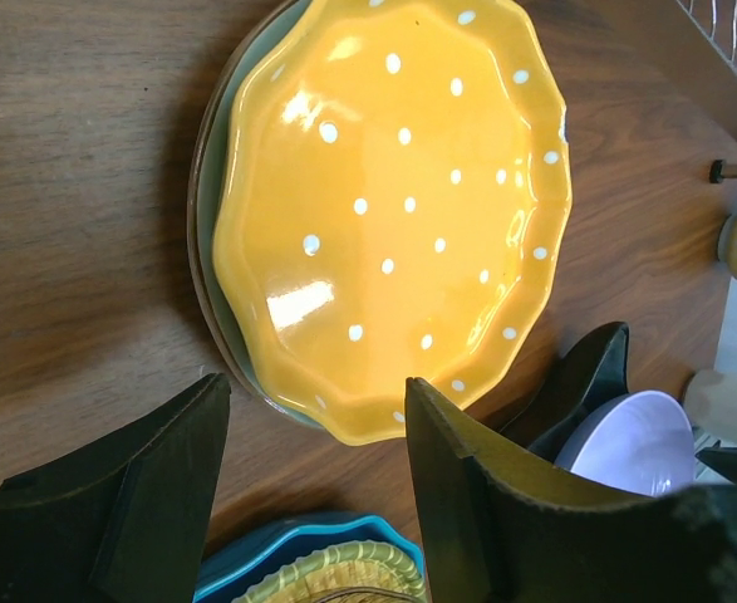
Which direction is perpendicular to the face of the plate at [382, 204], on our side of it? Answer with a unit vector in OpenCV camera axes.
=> [0.62, 0.23, -0.75]
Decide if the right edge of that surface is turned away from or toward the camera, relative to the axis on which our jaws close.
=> Away from the camera.
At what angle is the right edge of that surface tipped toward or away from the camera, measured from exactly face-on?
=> 40° away from the camera.
